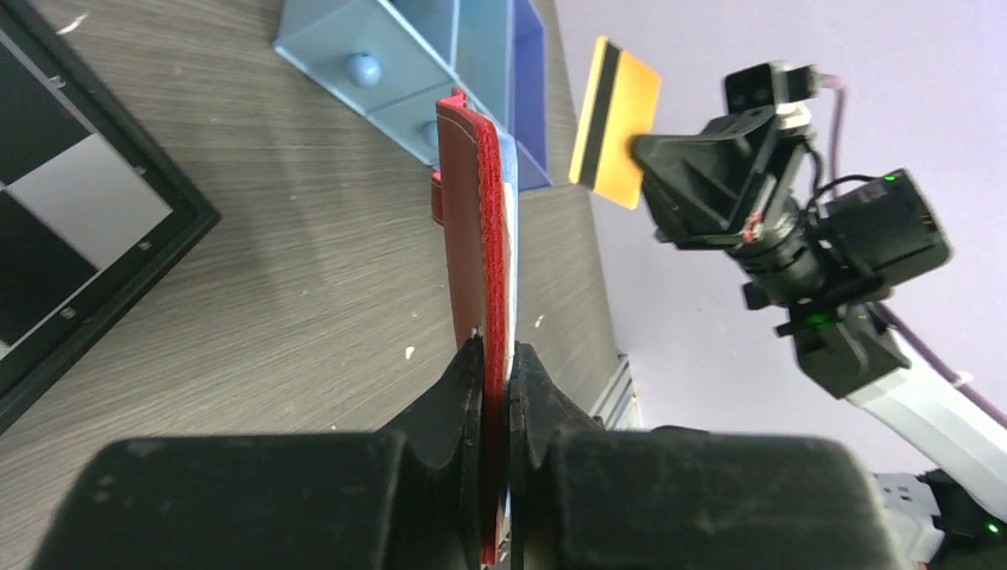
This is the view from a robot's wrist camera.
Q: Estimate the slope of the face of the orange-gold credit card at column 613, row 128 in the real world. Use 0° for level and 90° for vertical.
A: 32 deg
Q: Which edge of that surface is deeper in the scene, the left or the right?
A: right
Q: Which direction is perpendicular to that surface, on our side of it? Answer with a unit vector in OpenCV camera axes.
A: x=0.54, y=0.06, z=-0.84
